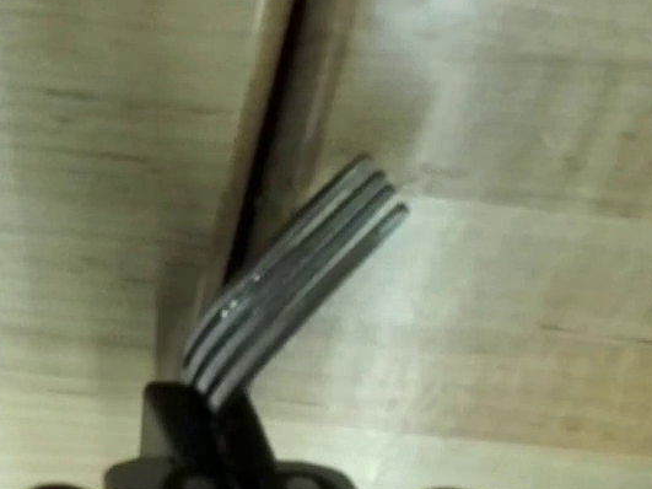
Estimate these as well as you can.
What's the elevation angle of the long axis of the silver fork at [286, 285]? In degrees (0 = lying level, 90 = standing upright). 18°
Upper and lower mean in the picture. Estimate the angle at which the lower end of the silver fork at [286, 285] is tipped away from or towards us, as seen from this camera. Towards by 3°
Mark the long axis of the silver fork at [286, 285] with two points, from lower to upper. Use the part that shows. [193, 390] and [387, 171]
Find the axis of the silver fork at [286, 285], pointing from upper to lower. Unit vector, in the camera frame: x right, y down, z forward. x=-0.64, y=0.76, z=-0.11
